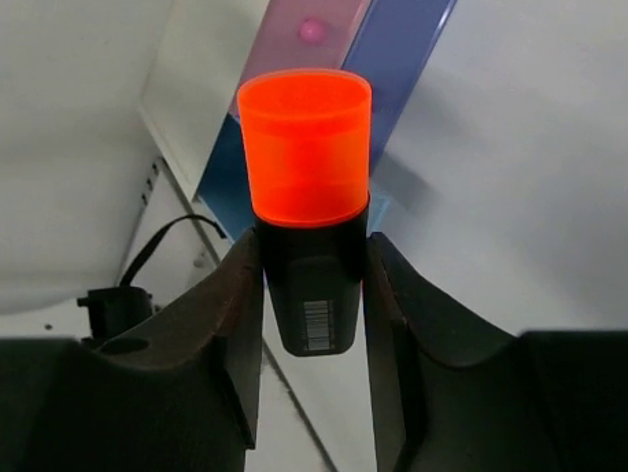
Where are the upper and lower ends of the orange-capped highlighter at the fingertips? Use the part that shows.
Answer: (293, 69) and (322, 354)
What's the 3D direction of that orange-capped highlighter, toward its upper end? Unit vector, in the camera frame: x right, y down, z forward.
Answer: (-0.07, -0.69, -0.72)
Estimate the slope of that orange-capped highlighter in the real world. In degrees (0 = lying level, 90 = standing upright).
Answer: 32°
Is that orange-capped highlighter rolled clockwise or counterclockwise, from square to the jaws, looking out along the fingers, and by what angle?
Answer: 3° counterclockwise
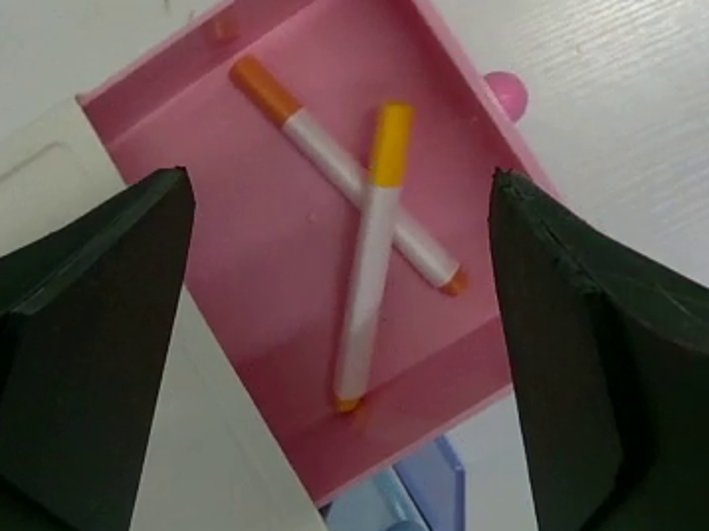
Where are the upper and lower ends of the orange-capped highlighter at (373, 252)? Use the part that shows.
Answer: (399, 103) and (344, 412)
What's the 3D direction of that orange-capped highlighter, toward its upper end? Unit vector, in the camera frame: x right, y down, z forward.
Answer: (0.17, -0.95, -0.27)
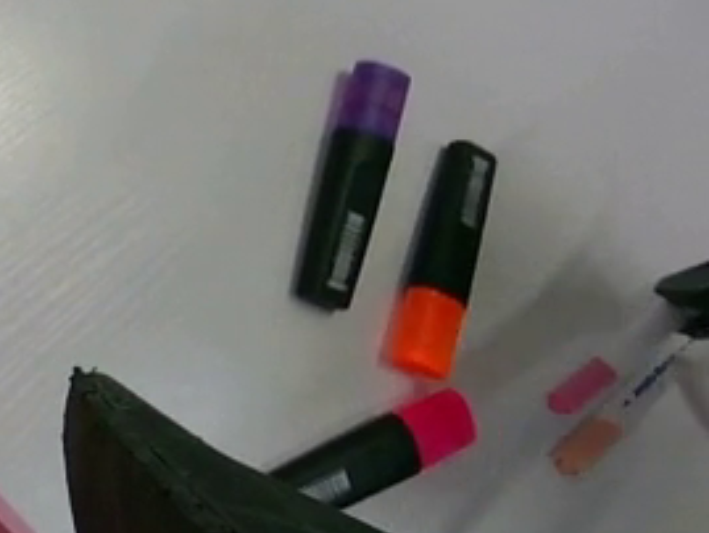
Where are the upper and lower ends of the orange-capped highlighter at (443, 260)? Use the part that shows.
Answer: (472, 142) and (415, 375)
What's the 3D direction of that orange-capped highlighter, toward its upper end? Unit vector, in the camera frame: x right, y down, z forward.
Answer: (0.22, -0.92, 0.33)
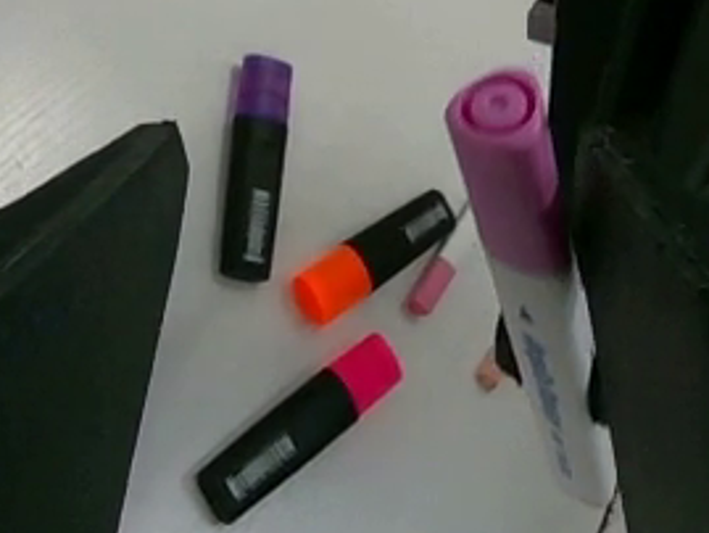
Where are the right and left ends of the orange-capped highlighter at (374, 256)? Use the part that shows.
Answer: (449, 205) and (297, 307)
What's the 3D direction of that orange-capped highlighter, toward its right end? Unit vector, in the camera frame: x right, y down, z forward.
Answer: (0.65, -0.42, 0.63)
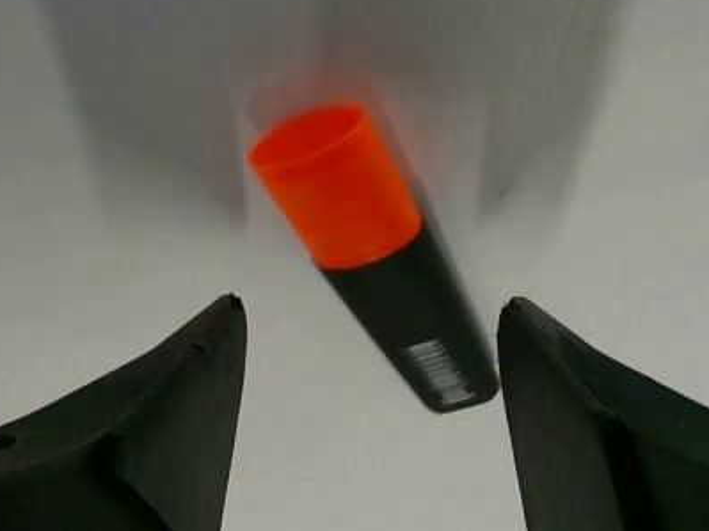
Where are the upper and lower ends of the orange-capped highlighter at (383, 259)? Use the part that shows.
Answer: (292, 115) and (476, 407)
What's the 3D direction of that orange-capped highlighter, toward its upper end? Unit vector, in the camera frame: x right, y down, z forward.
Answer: (-0.42, -0.61, -0.67)
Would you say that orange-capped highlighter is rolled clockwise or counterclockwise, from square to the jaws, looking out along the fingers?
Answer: Counterclockwise
